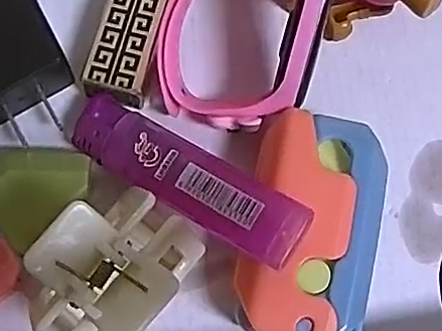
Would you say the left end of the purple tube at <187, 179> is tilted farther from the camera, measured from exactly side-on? Yep
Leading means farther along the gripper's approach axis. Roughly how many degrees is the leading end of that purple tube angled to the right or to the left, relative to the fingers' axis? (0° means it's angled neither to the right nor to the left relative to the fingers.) 53 deg to the left
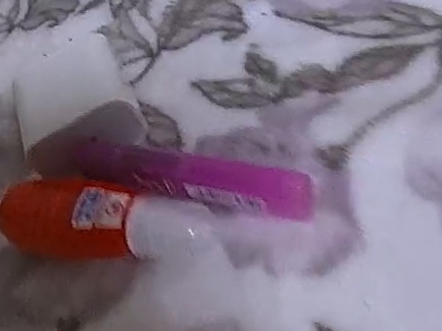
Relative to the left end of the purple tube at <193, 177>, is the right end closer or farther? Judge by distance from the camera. Closer
